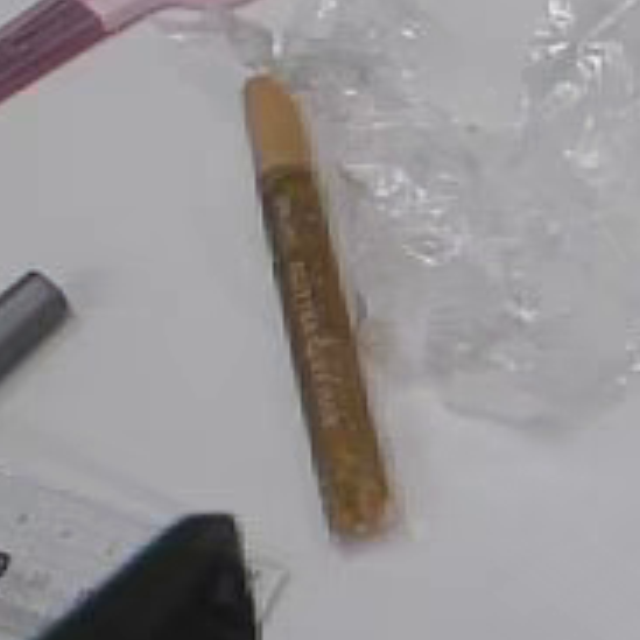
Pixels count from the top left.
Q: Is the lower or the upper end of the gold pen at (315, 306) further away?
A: The upper end.
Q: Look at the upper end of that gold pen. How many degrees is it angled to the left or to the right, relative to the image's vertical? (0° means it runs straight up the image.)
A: To the left by 12°.
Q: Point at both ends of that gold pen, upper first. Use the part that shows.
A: (265, 76) and (364, 537)
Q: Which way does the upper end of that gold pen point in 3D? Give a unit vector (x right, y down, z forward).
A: (-0.17, -0.80, 0.58)
